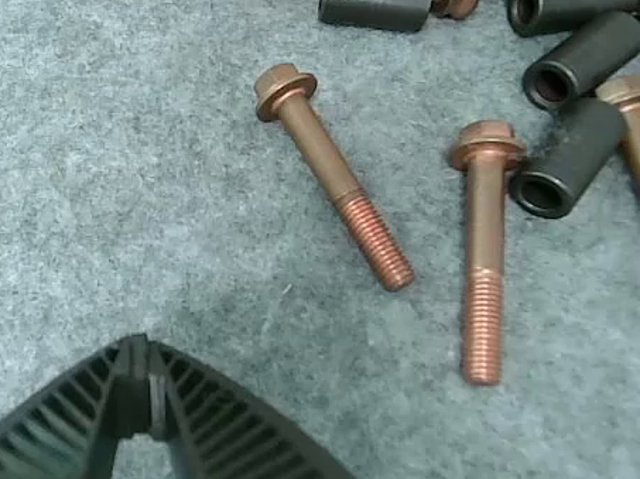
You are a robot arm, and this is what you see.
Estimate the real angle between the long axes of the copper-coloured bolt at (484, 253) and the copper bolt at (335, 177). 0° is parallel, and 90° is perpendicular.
36°
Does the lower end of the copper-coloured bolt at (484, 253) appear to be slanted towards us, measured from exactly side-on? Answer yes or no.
yes
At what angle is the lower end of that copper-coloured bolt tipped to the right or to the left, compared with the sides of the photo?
left by 2°
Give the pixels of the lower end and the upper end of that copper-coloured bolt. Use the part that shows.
(480, 385) and (488, 121)
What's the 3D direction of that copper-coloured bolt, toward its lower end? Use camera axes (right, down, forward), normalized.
(-0.10, 0.93, -0.34)
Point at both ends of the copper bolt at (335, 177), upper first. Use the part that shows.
(268, 69) and (403, 286)
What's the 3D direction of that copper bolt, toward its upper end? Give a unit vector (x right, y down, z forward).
(-0.49, -0.85, 0.21)
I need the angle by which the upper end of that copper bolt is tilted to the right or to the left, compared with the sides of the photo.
left by 32°
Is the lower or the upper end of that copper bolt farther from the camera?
upper
